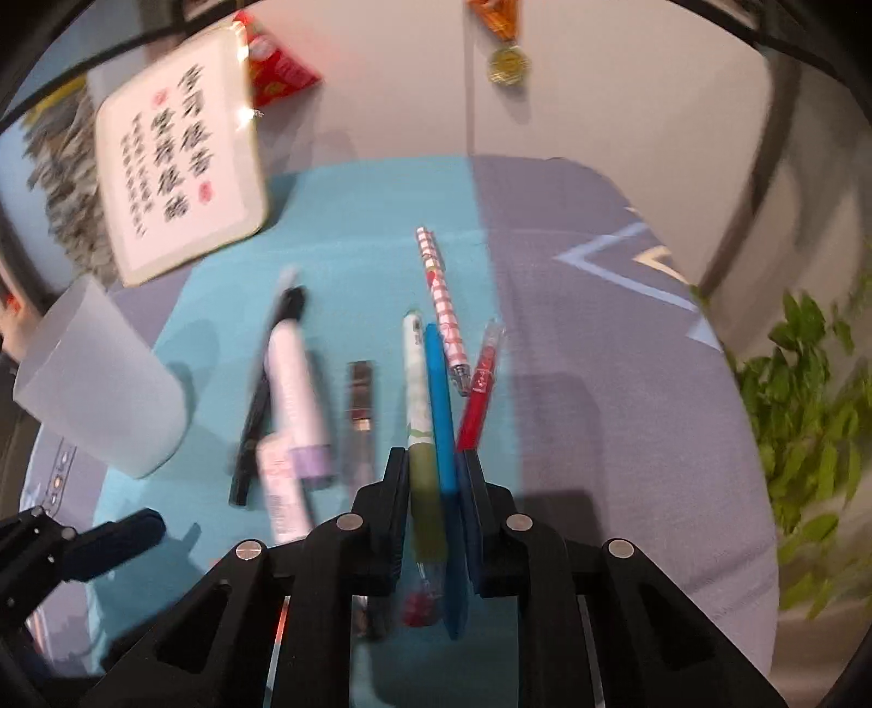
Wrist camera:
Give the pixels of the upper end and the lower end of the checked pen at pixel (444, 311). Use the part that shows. (421, 226) and (466, 396)
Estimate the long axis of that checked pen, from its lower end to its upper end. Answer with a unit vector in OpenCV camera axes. (-0.15, -0.73, 0.67)
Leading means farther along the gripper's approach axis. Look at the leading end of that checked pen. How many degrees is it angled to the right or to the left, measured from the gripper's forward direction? 10 deg left.
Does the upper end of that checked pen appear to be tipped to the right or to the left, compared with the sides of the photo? Left.
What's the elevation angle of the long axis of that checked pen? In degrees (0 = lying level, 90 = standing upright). 5 deg.
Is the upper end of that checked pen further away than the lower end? Yes.
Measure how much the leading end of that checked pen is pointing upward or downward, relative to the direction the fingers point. 36 deg up.
